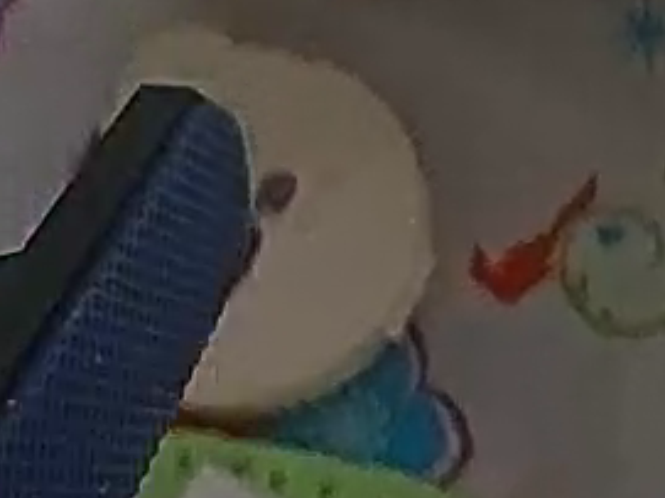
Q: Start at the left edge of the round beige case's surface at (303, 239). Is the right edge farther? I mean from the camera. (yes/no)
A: no
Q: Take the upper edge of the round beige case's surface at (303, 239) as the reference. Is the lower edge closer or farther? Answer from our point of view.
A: closer
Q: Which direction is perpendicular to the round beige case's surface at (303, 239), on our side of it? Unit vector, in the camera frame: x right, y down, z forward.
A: x=-0.32, y=-0.33, z=-0.89
